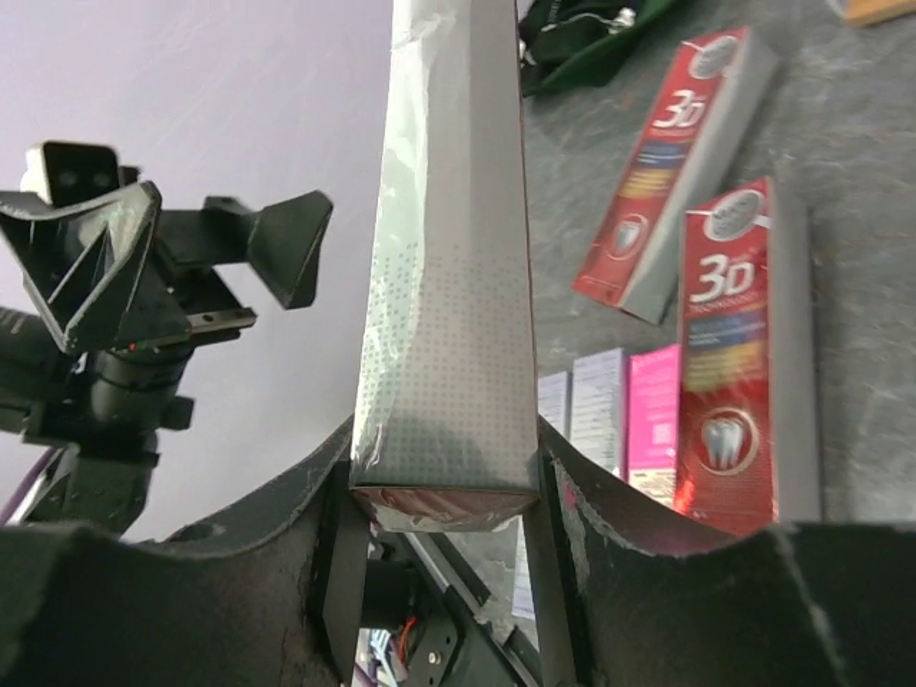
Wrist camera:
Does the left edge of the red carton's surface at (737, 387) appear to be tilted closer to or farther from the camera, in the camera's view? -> Farther
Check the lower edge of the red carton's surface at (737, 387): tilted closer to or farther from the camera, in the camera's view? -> Closer
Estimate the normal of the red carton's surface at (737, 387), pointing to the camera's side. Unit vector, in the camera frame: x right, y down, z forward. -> x=-0.82, y=-0.30, z=-0.48
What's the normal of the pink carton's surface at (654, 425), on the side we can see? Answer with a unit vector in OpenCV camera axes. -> x=-0.84, y=-0.30, z=-0.46
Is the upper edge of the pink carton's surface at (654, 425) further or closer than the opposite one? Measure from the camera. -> Further
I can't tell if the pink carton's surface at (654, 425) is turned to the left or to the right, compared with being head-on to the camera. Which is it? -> Left
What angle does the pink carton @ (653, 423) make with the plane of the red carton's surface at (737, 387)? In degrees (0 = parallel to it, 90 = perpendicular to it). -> 0 degrees
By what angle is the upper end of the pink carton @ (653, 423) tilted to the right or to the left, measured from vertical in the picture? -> 0 degrees
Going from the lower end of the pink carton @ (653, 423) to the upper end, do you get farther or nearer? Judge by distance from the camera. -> Farther
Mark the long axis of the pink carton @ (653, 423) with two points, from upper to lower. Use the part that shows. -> (653, 345) and (653, 504)
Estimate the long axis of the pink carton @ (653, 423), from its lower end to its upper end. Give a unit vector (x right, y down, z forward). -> x=0.12, y=-0.92, z=0.37
